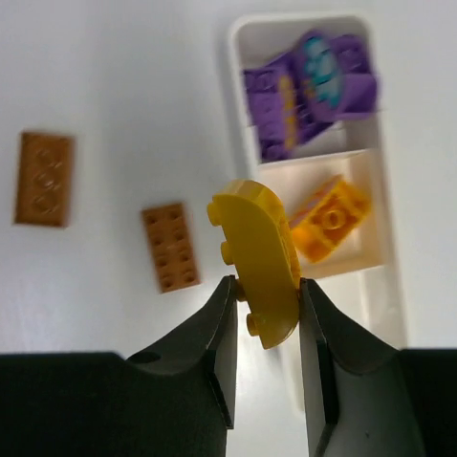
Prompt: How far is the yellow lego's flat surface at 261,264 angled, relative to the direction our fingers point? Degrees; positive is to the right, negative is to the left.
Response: -4

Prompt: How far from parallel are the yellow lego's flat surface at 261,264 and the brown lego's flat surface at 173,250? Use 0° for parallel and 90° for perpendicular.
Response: 23 deg

